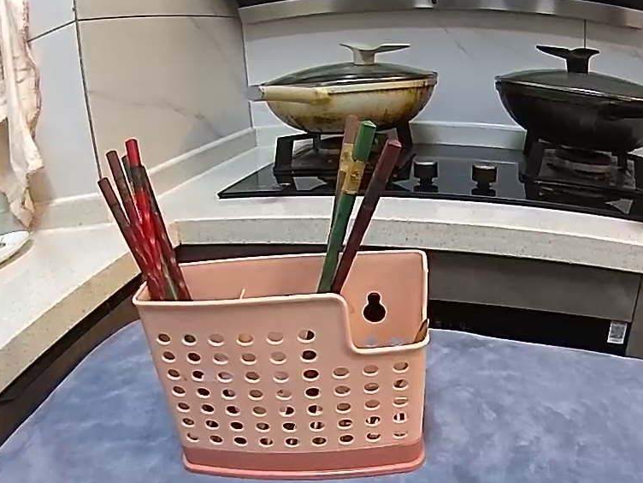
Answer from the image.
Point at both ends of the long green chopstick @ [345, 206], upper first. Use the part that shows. [370, 121] and [321, 293]
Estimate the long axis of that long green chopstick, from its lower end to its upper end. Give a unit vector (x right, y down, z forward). x=0.22, y=-0.88, z=-0.42
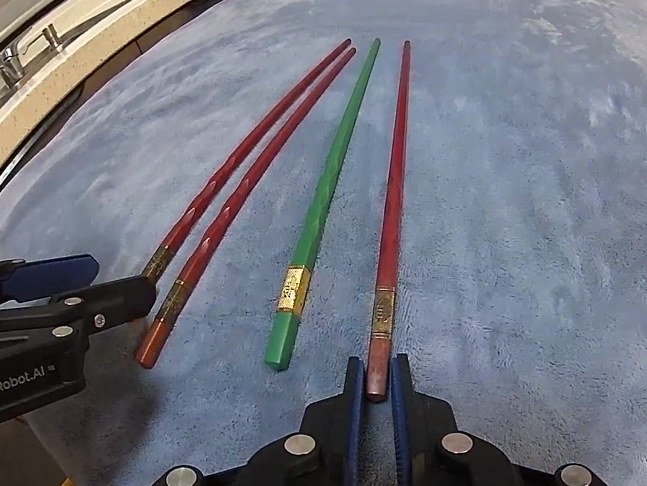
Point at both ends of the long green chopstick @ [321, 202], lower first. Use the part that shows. [274, 369] and [378, 39]
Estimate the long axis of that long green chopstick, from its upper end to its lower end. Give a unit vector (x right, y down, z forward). x=-0.22, y=0.80, z=-0.56
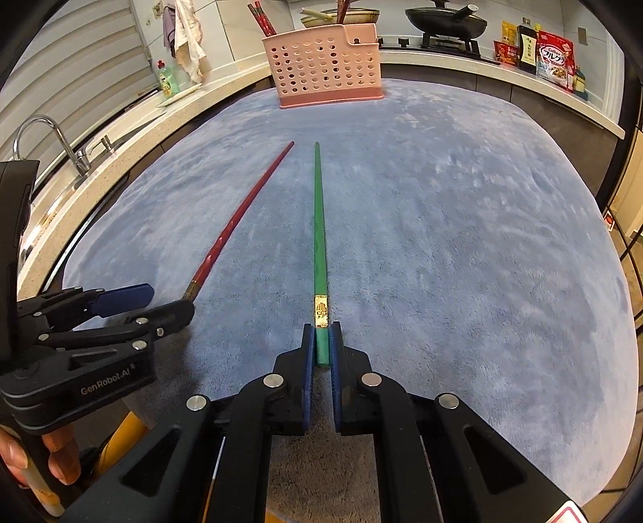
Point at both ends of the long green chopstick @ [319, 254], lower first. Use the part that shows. [323, 366] and [317, 142]
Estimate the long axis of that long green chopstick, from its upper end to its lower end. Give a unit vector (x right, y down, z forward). x=0.02, y=0.78, z=-0.63
